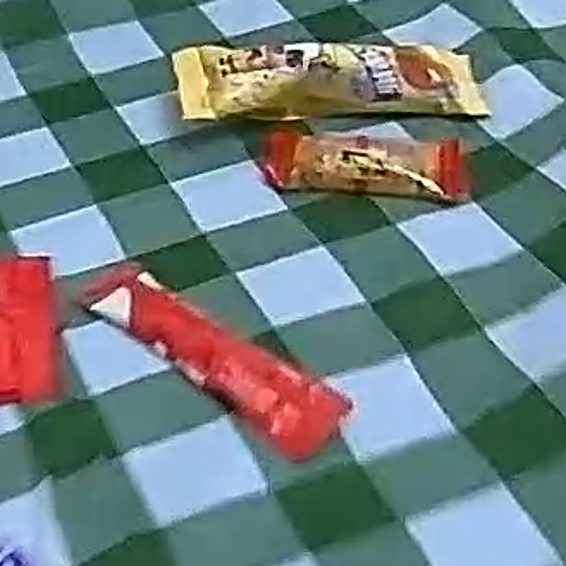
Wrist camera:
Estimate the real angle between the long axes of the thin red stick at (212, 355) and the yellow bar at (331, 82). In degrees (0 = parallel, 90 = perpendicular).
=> 55°
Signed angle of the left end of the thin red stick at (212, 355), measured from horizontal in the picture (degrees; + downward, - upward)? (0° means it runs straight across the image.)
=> -35
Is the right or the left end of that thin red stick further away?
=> left
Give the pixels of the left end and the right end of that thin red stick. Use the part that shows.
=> (86, 269) and (337, 443)
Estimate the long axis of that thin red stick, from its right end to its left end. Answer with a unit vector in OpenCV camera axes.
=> (-0.71, -0.43, 0.56)
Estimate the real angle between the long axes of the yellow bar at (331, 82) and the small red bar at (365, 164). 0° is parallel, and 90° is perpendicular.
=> 18°
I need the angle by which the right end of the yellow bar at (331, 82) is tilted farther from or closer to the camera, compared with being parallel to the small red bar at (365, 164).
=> farther by 17°
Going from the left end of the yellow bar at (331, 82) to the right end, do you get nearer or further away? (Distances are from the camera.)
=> further away
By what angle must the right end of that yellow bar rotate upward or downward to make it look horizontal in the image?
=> turn it down by 1°
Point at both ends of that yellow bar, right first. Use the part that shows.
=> (489, 80) and (173, 88)
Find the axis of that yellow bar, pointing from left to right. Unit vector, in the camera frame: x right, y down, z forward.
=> (0.98, -0.05, 0.18)
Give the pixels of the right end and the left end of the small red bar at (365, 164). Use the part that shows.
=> (475, 171) and (255, 158)
